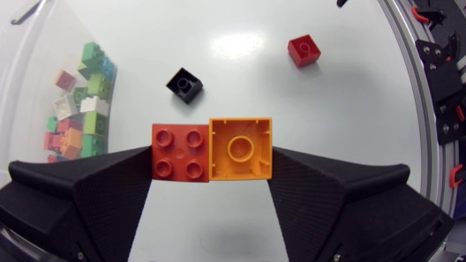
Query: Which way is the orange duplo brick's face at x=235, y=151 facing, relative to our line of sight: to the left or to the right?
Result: To the right.
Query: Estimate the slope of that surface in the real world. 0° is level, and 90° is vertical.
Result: 19 degrees.
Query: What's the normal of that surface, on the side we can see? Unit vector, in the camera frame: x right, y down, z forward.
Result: [0.14, 0.04, -0.99]
